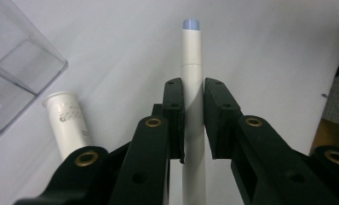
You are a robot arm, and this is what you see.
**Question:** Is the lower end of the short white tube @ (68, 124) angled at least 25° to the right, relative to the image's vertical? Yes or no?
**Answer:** No

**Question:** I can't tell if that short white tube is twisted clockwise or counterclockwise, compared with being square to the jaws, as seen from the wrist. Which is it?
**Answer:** Counterclockwise

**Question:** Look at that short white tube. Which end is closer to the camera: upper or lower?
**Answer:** The lower end

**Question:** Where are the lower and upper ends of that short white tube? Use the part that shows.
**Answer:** (77, 155) and (58, 92)

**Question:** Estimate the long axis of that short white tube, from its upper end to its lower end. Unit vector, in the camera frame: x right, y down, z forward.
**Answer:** [0.40, 0.88, -0.26]

